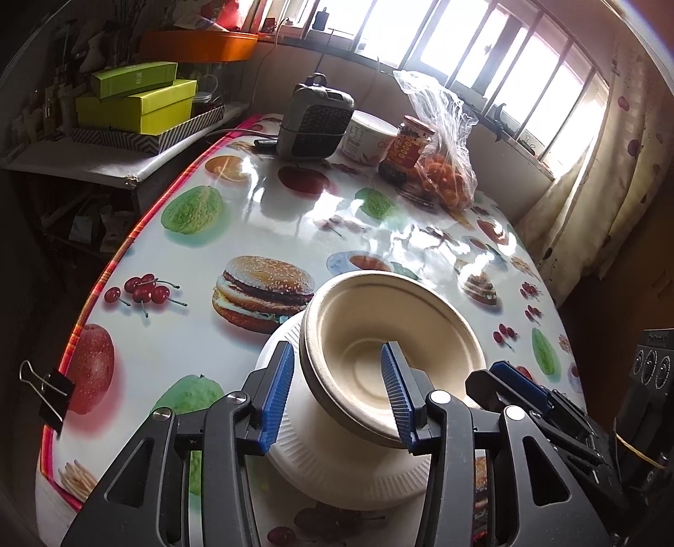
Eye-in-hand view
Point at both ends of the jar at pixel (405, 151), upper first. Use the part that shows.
(421, 121) and (388, 181)

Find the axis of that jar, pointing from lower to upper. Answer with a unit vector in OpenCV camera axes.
[0.34, -0.63, -0.70]

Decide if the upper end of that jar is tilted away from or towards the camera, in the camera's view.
towards

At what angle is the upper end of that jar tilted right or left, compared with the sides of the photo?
right by 29 degrees

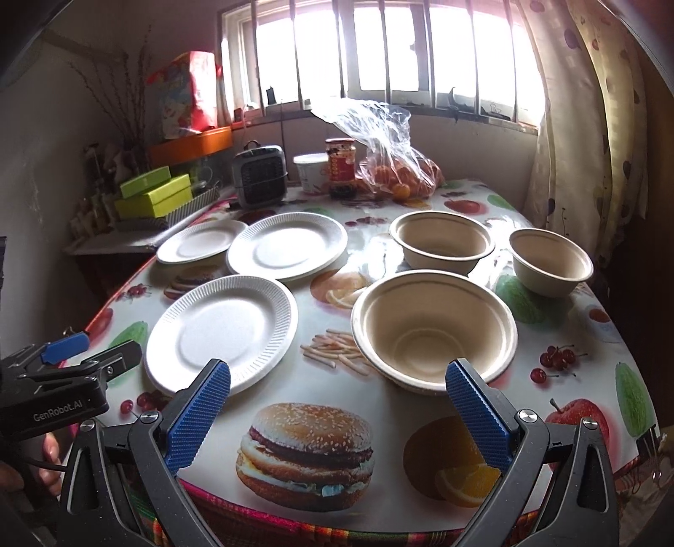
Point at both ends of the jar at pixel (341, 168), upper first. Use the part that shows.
(341, 138) and (342, 199)

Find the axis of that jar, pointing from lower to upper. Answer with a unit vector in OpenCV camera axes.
[-0.02, -0.82, -0.57]

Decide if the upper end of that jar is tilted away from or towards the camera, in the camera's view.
towards

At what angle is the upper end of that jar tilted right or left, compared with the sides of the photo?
left by 1 degree

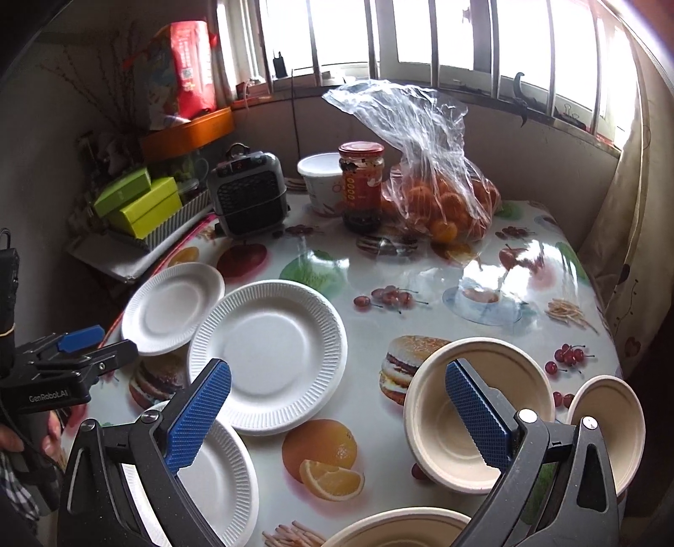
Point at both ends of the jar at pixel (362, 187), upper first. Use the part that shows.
(361, 141) and (362, 233)

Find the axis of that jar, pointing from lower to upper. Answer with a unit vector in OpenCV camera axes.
[-0.06, -0.74, -0.67]

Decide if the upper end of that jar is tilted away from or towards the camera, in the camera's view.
towards

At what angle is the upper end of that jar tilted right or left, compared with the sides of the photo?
left by 1 degree

